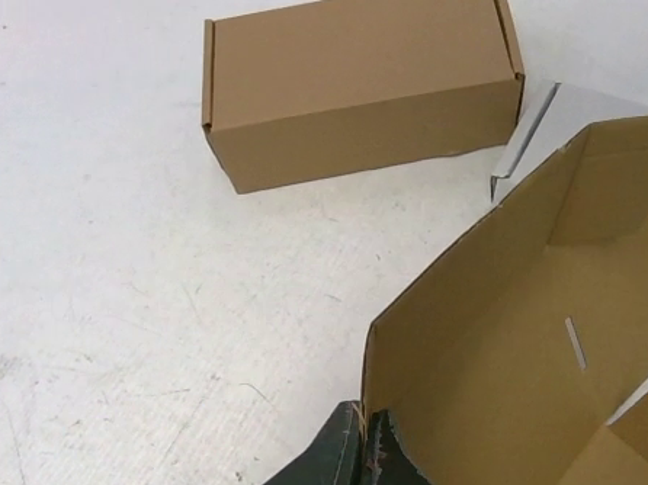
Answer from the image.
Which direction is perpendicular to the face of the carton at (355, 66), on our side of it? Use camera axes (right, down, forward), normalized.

(-0.21, -0.52, -0.83)

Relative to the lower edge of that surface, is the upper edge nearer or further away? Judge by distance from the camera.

Further away

